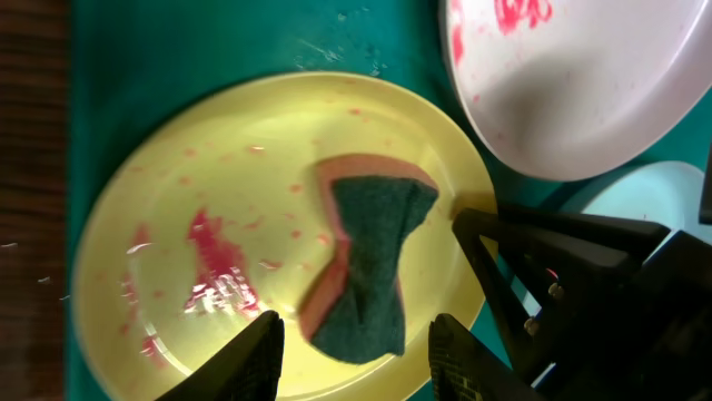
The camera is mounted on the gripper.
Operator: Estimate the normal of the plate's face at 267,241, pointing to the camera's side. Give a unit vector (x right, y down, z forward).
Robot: [0.34, 0.33, -0.88]
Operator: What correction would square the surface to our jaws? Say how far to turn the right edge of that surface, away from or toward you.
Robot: Turn it toward me by 20 degrees
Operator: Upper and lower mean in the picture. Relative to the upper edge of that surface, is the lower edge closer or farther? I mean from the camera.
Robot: Farther
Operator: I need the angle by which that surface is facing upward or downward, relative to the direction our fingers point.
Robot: Up by 6 degrees
